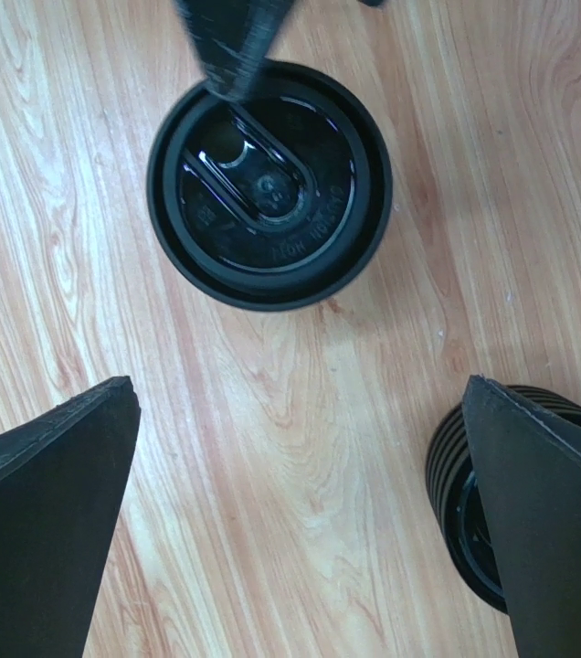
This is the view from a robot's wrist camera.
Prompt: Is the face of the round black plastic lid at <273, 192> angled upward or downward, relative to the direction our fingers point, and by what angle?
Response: 43 degrees upward

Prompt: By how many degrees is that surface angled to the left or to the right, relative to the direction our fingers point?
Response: 1 degree to the left

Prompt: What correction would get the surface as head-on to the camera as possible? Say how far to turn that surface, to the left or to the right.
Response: Turn it 4 degrees to the right

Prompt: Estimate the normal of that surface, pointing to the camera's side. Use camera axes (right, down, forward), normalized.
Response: [-0.04, 0.13, -0.99]

